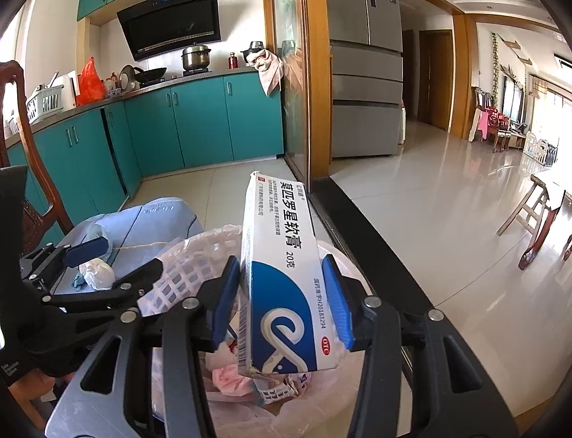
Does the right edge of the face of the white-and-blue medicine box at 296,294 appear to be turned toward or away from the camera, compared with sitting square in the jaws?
Away from the camera
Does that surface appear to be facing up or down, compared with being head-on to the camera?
Up
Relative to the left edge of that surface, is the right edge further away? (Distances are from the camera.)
Yes
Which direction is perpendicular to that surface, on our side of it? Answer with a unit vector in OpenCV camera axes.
[0.30, -0.68, -0.67]
